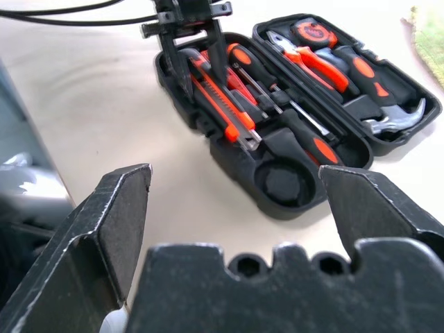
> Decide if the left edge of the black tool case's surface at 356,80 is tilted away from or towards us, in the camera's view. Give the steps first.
Normal (right, down, forward): x=0.14, y=-0.55, z=-0.82
Result: towards us
